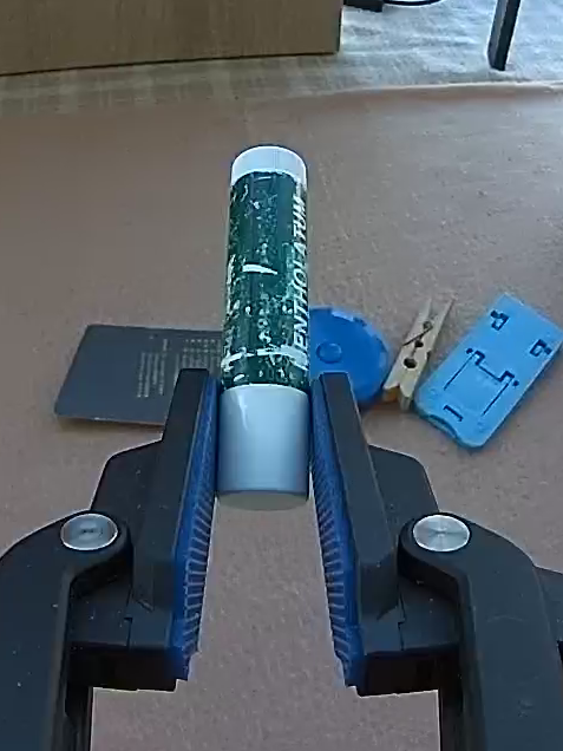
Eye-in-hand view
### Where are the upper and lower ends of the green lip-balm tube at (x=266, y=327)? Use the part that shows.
(x=273, y=146) and (x=259, y=508)

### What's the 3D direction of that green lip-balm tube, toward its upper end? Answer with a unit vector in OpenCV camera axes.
[0.02, -0.86, 0.51]

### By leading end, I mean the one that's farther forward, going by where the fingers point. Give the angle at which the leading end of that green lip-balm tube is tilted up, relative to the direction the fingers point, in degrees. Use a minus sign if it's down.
30

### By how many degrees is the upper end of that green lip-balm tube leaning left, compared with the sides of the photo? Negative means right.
-2

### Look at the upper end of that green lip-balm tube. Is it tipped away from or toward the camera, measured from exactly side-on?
away

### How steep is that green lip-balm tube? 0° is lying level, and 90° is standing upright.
3 deg

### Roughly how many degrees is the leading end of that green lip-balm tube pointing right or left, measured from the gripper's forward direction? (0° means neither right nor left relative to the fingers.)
right by 2 deg

